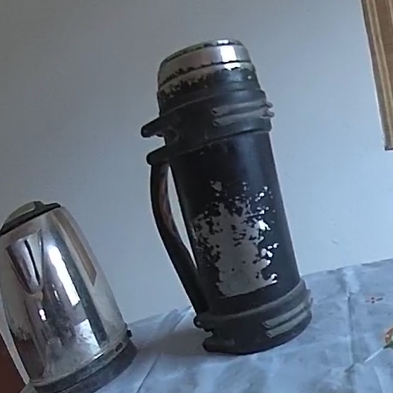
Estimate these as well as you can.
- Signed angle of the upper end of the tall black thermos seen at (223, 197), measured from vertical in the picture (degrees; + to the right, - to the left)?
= -10
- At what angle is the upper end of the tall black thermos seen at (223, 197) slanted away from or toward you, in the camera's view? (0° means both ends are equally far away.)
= 4 degrees toward me.
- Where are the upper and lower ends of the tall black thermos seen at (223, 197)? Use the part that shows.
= (201, 42) and (258, 353)
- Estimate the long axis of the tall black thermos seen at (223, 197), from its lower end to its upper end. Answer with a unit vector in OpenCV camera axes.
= (-0.23, -0.97, -0.04)
